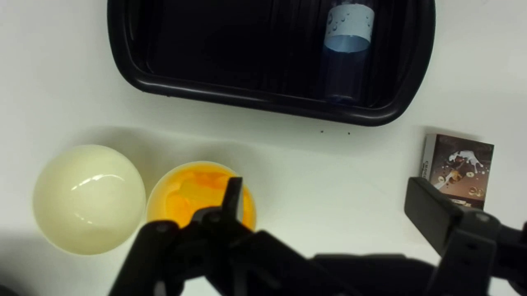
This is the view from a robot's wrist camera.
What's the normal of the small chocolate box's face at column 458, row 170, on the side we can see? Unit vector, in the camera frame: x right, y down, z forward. (0.00, 0.00, -1.00)
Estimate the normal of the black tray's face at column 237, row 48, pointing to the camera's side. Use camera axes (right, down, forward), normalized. (-0.01, -0.01, -1.00)
